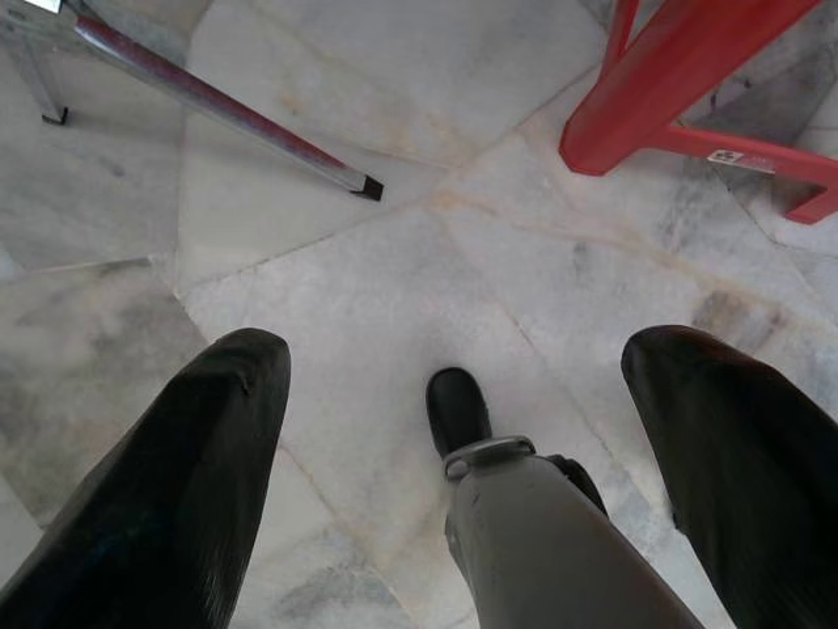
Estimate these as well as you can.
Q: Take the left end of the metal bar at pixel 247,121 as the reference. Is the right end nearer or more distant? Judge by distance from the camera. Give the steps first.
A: Ends: right 381,195; left 75,25
Axis, left to right (right, down, forward): [0.51, 0.13, 0.85]
Result: More distant.
